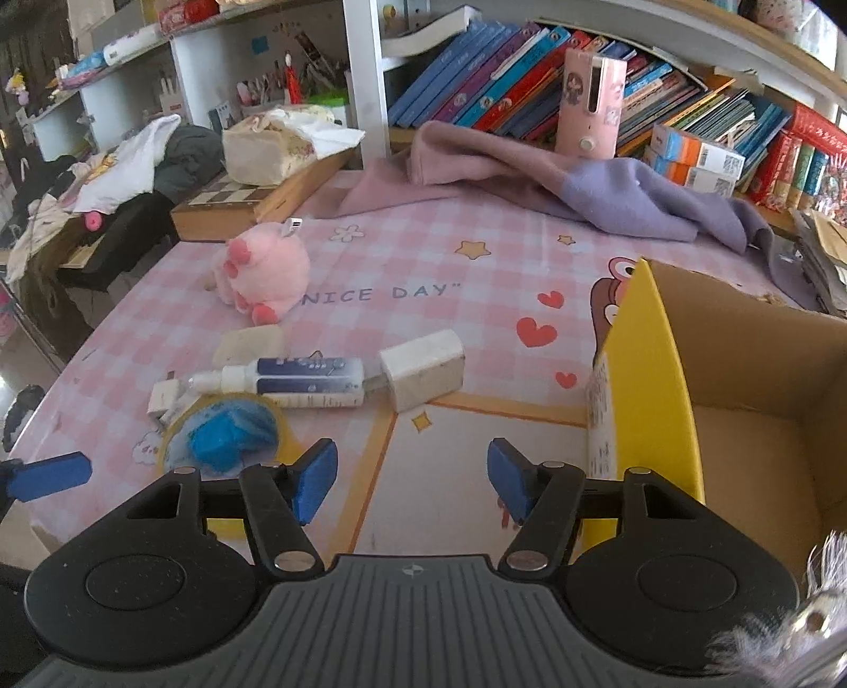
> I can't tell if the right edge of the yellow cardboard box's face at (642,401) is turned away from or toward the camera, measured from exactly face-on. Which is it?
toward
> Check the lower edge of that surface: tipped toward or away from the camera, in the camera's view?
toward
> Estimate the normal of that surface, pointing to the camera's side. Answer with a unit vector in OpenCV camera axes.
(-0.98, -0.15, 0.15)
